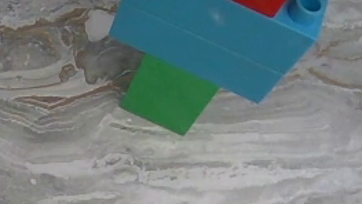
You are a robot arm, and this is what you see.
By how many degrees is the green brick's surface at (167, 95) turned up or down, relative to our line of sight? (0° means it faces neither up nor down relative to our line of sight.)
48° down
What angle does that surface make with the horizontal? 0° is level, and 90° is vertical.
88°
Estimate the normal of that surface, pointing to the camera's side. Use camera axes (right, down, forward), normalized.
x=-0.25, y=0.72, z=-0.64
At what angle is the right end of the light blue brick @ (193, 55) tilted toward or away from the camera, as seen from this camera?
3° away
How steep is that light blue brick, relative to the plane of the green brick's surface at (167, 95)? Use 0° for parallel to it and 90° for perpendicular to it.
2°
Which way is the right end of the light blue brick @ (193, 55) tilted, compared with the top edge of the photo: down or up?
Down
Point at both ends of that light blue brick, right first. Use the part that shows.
(274, 91) and (114, 19)
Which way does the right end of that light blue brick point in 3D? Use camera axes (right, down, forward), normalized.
x=0.90, y=0.43, z=0.07
